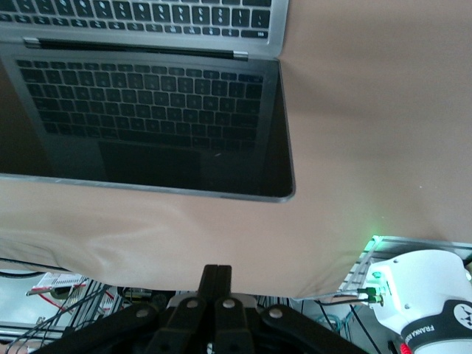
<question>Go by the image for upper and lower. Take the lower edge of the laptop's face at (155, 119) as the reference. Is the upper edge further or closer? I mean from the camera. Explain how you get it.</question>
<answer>Normal (right, down, forward): [0.04, -0.75, -0.66]
Result: further</answer>
